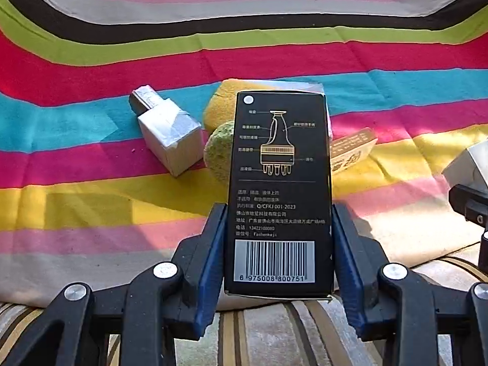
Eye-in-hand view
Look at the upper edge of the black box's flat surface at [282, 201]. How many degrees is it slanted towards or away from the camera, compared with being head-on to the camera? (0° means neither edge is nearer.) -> Away from the camera by 14°.
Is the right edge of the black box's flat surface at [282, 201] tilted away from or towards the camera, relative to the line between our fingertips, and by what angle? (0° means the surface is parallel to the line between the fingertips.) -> Away from the camera by 3°.
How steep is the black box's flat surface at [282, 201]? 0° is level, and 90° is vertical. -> 14°.
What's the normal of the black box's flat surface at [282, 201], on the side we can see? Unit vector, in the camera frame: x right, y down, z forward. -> [-0.04, -0.30, -0.95]
